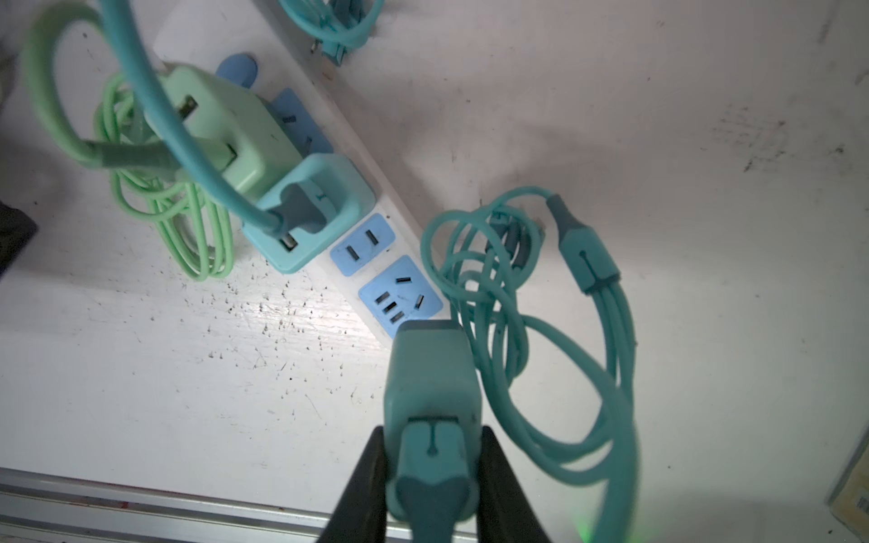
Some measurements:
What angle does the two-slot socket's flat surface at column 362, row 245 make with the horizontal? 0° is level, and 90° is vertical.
3 degrees
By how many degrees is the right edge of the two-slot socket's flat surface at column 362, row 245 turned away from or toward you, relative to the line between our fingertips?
1 degree away
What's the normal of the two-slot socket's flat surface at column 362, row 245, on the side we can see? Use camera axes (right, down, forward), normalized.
x=0.02, y=0.26, z=-0.96
